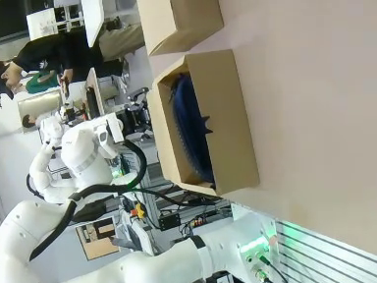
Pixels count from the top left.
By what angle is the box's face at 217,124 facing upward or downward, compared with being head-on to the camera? upward by 4°
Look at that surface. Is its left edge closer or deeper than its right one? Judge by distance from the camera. closer
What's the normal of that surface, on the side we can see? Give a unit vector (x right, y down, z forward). [0.34, -0.03, -0.94]
